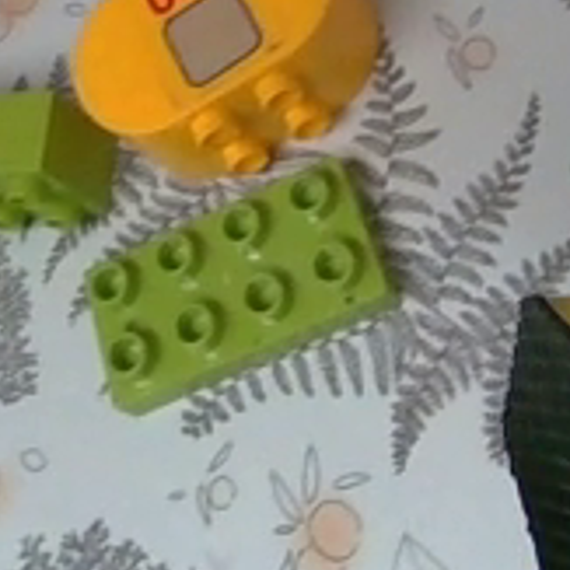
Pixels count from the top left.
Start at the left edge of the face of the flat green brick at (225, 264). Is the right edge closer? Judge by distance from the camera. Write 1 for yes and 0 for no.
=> 1
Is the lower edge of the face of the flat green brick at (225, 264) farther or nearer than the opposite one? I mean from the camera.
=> nearer
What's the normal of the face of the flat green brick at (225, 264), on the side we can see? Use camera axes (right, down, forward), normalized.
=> x=-0.36, y=-0.23, z=-0.91
